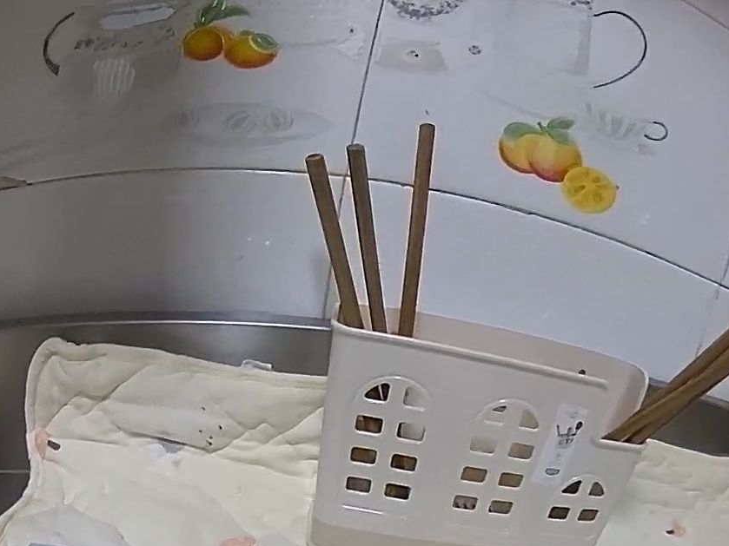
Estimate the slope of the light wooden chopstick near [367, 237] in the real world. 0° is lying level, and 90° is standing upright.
64 degrees.
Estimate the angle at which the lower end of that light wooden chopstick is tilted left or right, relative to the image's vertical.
Right by 8 degrees.
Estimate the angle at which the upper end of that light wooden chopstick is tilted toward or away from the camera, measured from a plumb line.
Toward by 22 degrees.
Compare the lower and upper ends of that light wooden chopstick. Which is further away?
Lower.
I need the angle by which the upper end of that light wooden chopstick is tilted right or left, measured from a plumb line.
Left by 16 degrees.
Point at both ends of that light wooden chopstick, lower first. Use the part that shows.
[379, 332] and [354, 144]
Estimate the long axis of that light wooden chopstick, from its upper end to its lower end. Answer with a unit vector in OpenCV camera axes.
[0.12, 0.86, 0.50]
